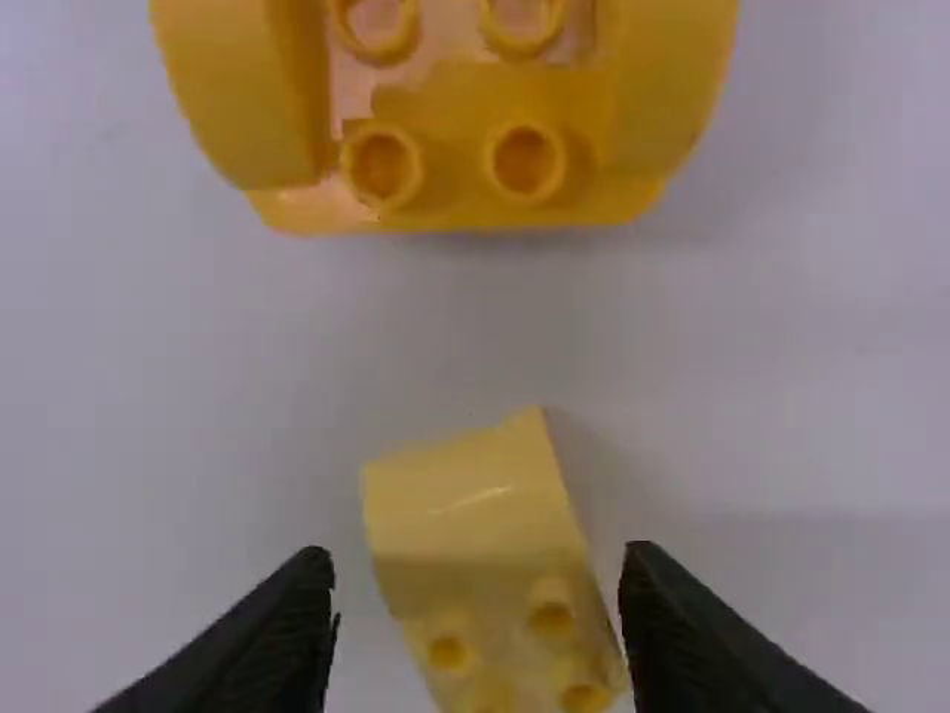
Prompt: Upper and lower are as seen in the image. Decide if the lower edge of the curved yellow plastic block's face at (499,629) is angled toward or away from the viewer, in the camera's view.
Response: Away

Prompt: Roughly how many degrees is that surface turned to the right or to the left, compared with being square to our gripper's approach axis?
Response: 1 degree left

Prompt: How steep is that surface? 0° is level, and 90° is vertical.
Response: 5 degrees

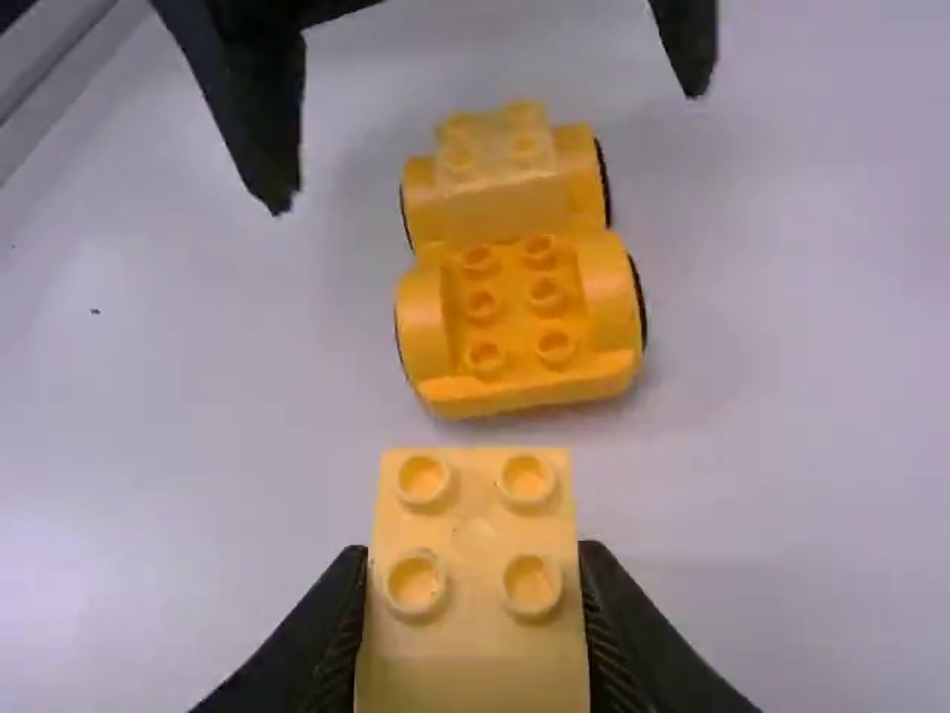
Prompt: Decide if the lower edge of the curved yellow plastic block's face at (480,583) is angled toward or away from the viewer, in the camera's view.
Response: Toward

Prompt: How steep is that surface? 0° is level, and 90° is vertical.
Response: 11 degrees

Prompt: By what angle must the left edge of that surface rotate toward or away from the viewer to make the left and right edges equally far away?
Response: 0 degrees

